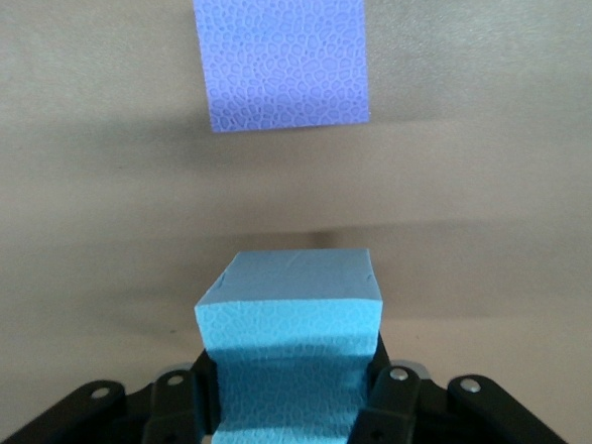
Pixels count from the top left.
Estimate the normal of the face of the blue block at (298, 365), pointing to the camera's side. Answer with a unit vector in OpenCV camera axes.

[-0.01, 0.27, -0.96]

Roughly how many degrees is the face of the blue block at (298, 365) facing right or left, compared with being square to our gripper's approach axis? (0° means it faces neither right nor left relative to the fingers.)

3° right.

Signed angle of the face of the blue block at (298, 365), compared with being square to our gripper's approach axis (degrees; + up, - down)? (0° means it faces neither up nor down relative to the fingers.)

-7

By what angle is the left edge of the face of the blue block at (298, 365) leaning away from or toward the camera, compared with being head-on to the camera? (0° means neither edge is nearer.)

0°.

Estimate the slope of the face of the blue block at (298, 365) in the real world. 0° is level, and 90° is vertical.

6°.

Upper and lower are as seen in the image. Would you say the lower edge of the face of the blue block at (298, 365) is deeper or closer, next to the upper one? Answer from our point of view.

Deeper.

